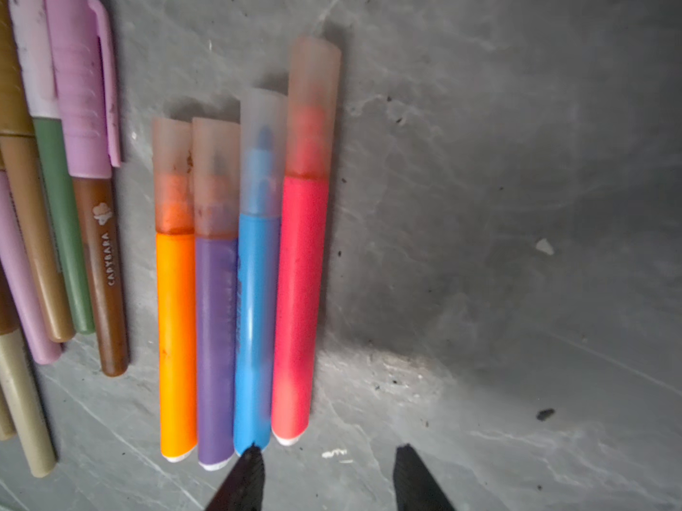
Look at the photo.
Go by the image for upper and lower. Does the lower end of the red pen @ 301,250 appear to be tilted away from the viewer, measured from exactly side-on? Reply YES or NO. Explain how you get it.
Ends: lower 288,445; upper 317,38
Axis, upper to lower (right, down, forward): (-0.10, 0.97, 0.20)
Result: YES
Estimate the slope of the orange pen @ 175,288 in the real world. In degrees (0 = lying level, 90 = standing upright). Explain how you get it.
Ends: upper 173,119; lower 179,460
Axis, lower to upper (right, down, forward): (0.12, -0.97, -0.21)
Up: (-0.13, 0.22, -0.97)
Result: 1°
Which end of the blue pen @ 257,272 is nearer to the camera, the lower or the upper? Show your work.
Ends: upper 265,89; lower 250,453
Axis, lower to upper (right, down, forward): (0.11, -0.98, -0.18)
Result: Upper
